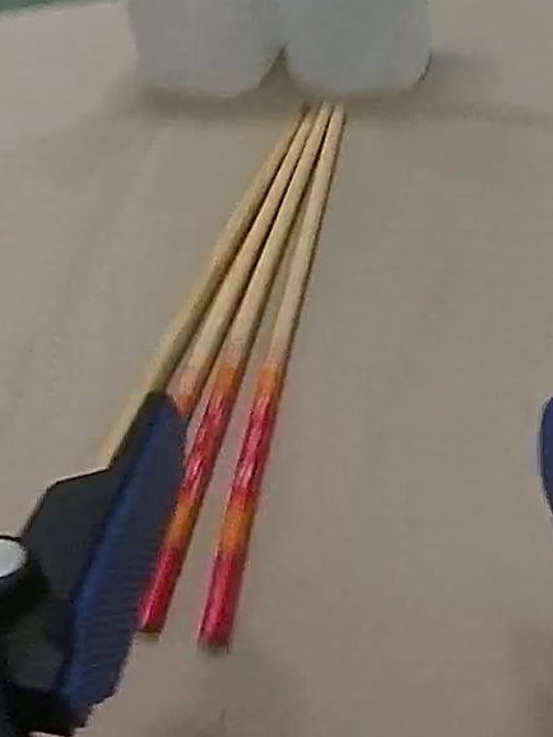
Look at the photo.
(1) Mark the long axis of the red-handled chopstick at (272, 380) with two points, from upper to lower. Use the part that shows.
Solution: (340, 110) and (208, 648)
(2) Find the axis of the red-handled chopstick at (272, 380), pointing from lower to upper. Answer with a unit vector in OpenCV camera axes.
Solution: x=0.18, y=-0.71, z=0.68
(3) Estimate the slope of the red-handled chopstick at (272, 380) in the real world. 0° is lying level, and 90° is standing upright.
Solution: 1 deg
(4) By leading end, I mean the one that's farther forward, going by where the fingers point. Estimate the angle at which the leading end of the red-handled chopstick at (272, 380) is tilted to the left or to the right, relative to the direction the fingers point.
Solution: 6 deg right
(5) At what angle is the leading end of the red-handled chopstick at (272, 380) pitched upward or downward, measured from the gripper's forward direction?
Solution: 19 deg up
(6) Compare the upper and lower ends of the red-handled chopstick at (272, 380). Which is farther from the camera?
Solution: upper
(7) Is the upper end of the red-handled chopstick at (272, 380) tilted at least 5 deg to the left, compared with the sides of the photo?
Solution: no
